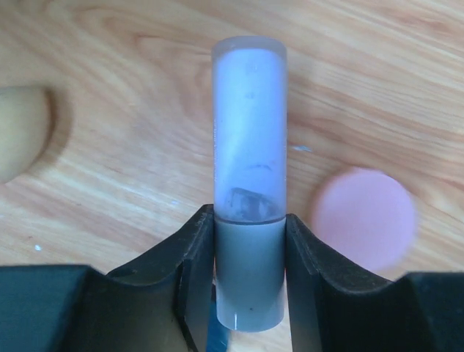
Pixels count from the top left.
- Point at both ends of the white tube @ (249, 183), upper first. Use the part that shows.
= (247, 36) and (250, 331)
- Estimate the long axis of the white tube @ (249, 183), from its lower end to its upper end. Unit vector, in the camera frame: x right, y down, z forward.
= x=-0.01, y=-1.00, z=-0.08
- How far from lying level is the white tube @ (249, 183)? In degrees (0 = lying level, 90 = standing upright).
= 0°.
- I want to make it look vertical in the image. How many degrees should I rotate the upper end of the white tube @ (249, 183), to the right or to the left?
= Turn it right by 1°.
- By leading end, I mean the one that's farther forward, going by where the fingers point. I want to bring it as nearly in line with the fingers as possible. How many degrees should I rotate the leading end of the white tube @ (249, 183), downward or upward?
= Turn it down by 45°.
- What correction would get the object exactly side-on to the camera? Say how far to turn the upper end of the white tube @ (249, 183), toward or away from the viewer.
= Turn it away from the viewer by 8°.
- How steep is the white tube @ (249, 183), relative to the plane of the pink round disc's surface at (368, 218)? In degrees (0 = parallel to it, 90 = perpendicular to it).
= 0°.
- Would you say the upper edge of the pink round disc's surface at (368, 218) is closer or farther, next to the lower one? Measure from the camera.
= Closer.
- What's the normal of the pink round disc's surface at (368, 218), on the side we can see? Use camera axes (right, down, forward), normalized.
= x=-0.11, y=0.09, z=-0.99
